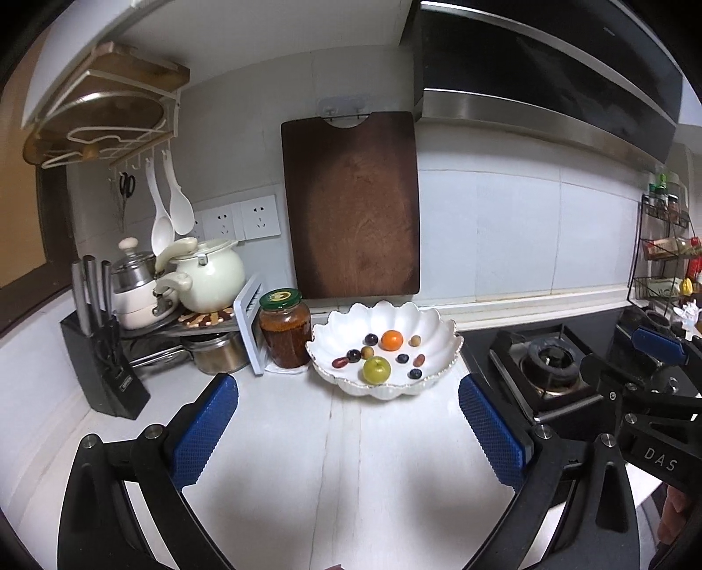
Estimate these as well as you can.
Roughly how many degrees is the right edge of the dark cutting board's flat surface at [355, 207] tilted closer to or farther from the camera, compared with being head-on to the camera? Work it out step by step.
Normal (right, down, forward): (-0.04, 0.35, -0.94)
Result: 2° closer to the camera.
